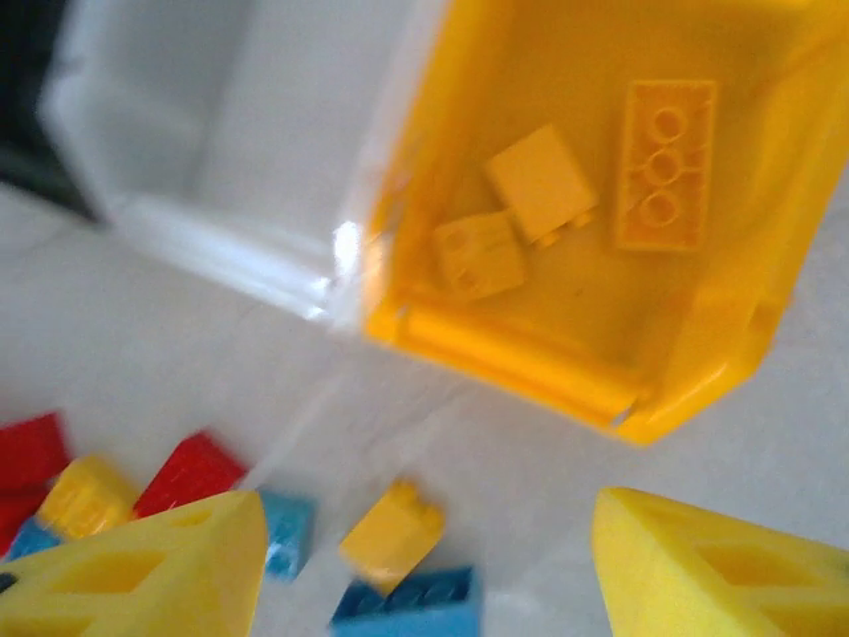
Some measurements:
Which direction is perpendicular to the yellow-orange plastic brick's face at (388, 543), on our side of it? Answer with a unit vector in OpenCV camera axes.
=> x=-0.15, y=0.04, z=-0.99
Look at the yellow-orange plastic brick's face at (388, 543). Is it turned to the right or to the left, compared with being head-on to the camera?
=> to the left
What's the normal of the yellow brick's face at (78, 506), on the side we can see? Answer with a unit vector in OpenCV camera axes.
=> x=-0.14, y=0.02, z=-0.99
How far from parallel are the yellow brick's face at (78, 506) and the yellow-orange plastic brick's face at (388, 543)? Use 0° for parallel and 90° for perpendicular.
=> 1 deg
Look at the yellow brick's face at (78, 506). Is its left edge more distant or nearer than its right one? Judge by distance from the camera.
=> more distant
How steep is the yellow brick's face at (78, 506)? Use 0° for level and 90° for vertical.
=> 2 deg
